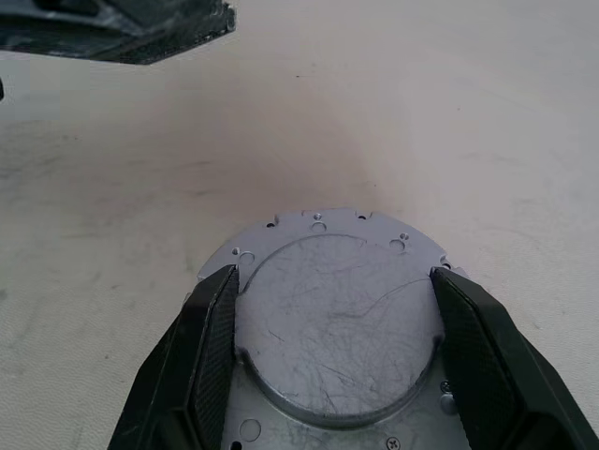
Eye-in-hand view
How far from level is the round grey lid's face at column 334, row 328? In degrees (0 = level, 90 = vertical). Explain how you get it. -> Normal (right, down, forward): [0.02, -0.66, -0.75]
Up: [0.03, -0.64, -0.77]
Result: 2 degrees
